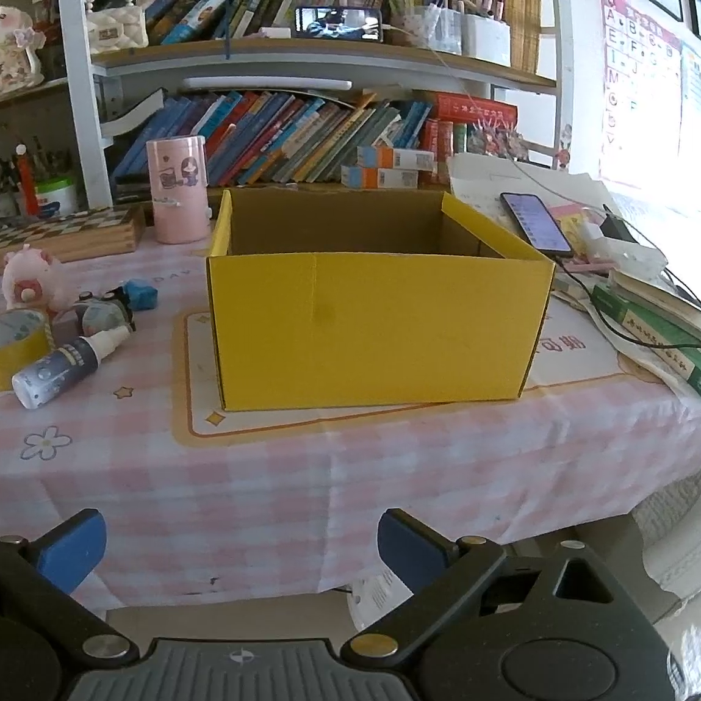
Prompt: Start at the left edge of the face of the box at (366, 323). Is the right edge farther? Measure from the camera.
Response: yes

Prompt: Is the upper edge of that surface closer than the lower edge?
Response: yes

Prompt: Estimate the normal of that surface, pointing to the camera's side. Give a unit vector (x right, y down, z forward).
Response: x=0.18, y=0.52, z=-0.83

